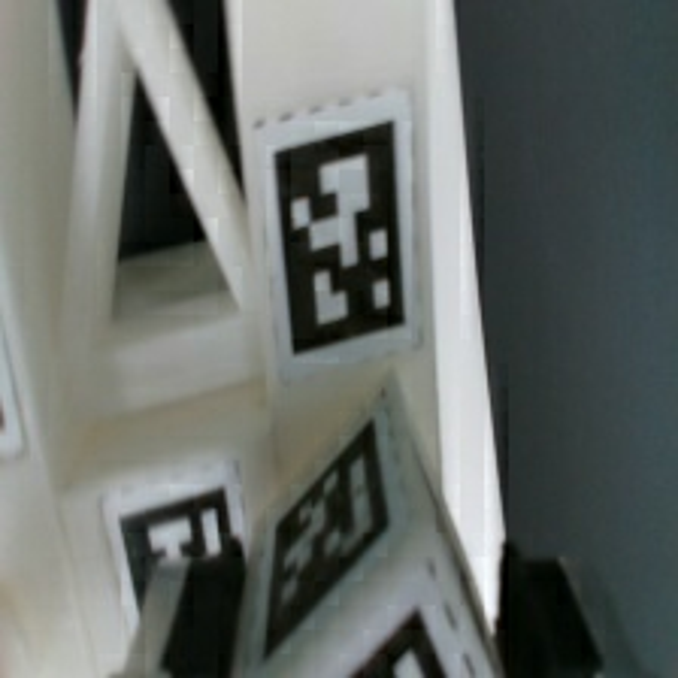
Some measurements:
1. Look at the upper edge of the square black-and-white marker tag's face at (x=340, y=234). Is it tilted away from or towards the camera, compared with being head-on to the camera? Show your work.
Normal (right, down, forward): x=0.03, y=0.34, z=-0.94
Result: towards
